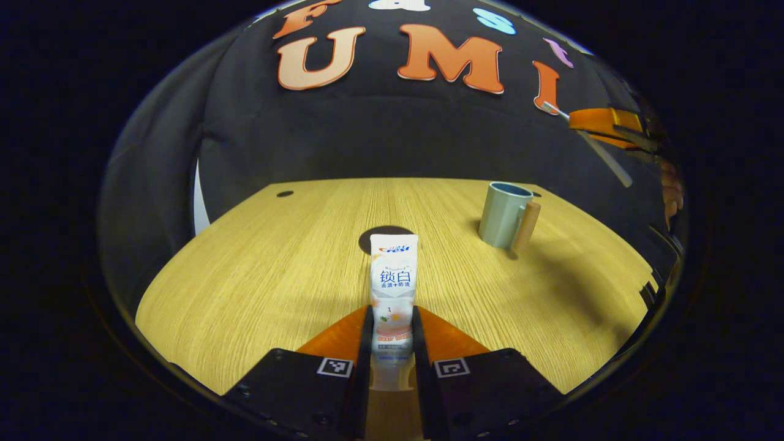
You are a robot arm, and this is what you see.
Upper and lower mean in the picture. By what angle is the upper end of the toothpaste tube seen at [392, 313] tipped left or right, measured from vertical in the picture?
Right by 1 deg.
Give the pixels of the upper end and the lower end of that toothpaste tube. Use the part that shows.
[394, 234] and [390, 390]
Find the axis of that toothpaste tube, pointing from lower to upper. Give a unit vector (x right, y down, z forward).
[0.02, -0.86, 0.51]
